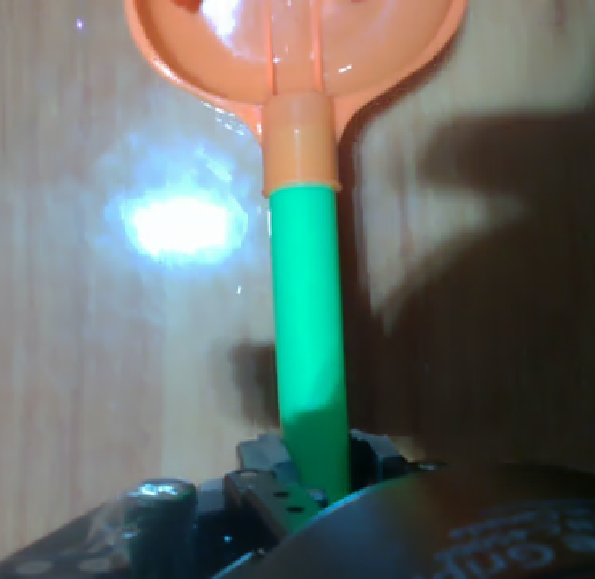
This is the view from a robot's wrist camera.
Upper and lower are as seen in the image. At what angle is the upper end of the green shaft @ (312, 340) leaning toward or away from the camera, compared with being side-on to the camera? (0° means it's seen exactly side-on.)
away from the camera by 4 degrees
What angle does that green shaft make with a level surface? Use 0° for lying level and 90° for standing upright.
15 degrees
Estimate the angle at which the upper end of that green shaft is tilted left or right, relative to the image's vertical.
left by 5 degrees
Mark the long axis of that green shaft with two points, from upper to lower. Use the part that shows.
(298, 185) and (326, 501)
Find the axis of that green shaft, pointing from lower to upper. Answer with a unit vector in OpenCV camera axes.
x=-0.08, y=-0.99, z=0.13
